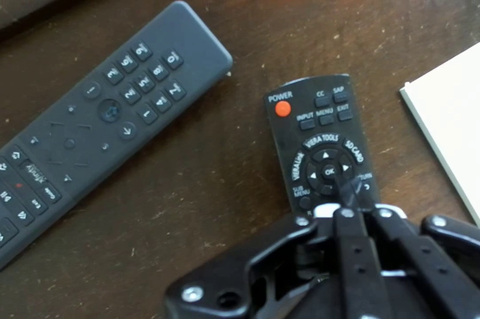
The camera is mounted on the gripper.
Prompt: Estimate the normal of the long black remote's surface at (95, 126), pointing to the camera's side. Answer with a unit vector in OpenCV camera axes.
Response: x=-0.11, y=0.01, z=-0.99

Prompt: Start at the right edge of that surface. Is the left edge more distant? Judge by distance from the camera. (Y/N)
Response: Y

